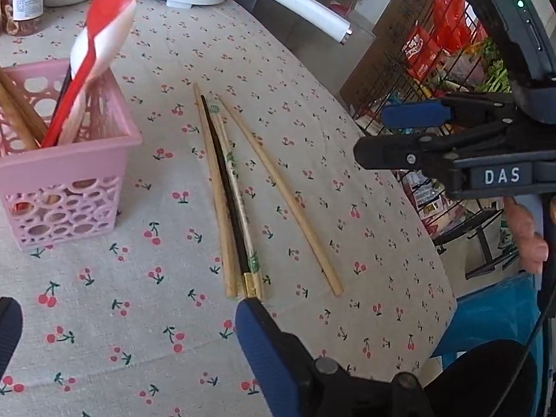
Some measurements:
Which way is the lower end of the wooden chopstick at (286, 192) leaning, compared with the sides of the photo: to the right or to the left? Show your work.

Ends: lower (340, 295); upper (220, 95)
Result: right

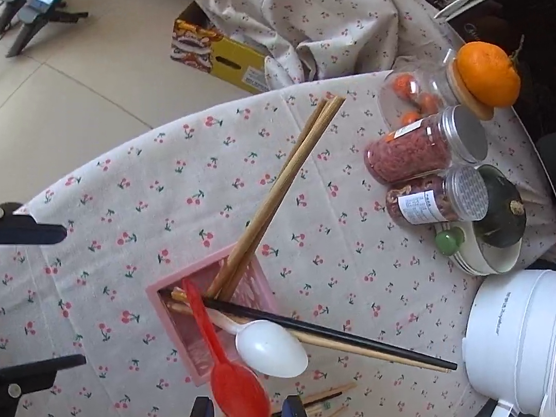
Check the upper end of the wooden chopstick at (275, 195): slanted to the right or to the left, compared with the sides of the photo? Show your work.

Ends: upper (339, 94); lower (214, 299)
Result: right

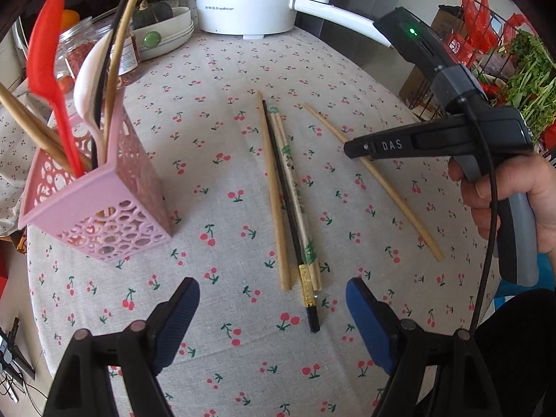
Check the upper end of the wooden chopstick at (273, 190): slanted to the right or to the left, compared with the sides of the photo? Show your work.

Ends: upper (258, 91); lower (287, 291)
Result: left

